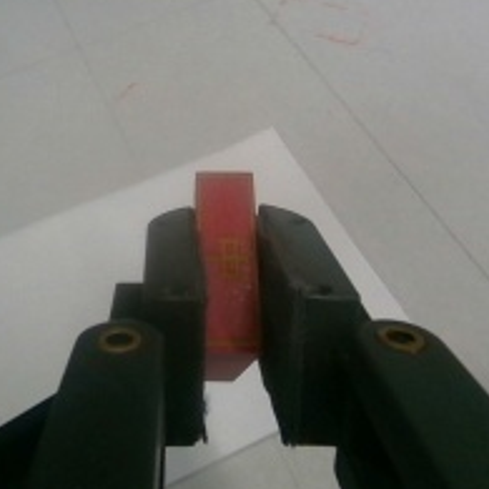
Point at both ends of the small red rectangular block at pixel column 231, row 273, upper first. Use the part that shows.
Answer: column 224, row 170 and column 237, row 379
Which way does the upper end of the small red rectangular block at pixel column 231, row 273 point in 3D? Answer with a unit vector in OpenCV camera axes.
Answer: [-0.07, -0.89, 0.44]
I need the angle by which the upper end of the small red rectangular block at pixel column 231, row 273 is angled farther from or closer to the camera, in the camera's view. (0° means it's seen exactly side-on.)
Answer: 24° farther
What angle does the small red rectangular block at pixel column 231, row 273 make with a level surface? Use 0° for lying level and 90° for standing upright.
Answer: 2°
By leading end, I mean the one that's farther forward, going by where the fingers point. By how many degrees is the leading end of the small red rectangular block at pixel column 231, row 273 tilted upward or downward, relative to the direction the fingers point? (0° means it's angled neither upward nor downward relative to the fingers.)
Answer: 43° up
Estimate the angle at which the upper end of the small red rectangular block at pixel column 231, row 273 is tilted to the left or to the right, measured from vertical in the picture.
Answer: 4° left
